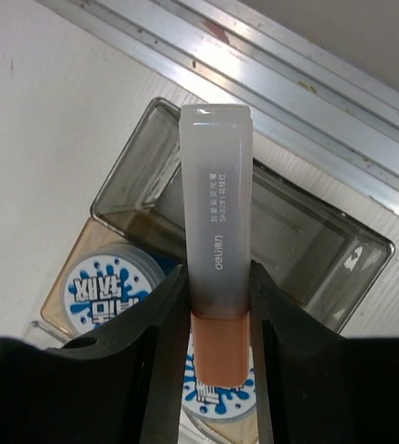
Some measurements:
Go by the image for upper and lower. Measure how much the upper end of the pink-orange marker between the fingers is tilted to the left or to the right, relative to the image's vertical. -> left by 1 deg
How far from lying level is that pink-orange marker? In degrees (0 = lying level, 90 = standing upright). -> 17 deg
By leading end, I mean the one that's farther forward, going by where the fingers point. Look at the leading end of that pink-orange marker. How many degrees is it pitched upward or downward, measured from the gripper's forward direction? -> up by 64 deg
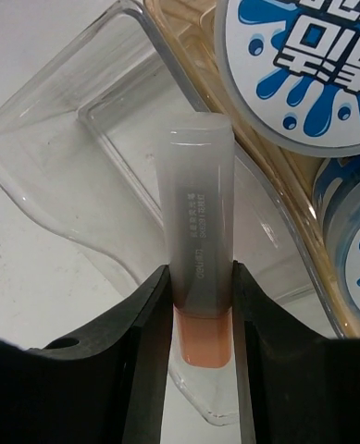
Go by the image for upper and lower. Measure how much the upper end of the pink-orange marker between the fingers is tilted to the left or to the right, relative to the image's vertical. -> left by 2 deg
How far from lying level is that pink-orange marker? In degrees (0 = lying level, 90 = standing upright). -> 8 deg
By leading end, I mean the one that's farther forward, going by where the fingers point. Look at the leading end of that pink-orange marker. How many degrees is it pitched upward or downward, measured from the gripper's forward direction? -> up by 73 deg
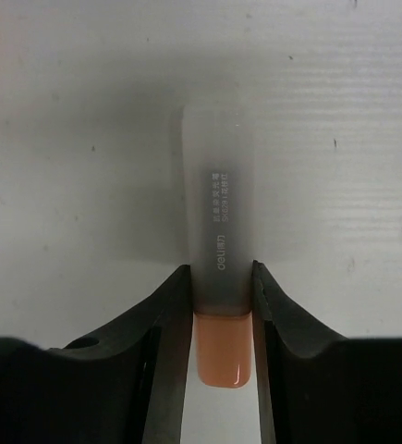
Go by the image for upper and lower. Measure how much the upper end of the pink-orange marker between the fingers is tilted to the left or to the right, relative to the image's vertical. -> 0 deg
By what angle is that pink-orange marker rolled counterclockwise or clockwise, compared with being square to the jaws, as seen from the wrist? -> CW by 2 deg
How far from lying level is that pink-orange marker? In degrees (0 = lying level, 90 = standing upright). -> 11 deg
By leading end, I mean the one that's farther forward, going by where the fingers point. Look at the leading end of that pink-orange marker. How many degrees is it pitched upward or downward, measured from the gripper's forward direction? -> up by 57 deg
